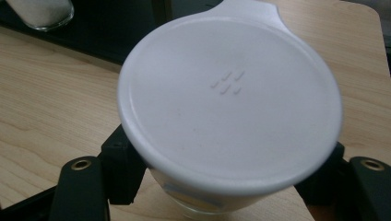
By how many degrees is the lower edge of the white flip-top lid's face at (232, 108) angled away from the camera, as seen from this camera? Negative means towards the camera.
-29
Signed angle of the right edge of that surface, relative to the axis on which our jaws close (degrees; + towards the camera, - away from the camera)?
-1
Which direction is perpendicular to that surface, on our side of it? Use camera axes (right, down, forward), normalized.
(0.04, -0.47, -0.88)
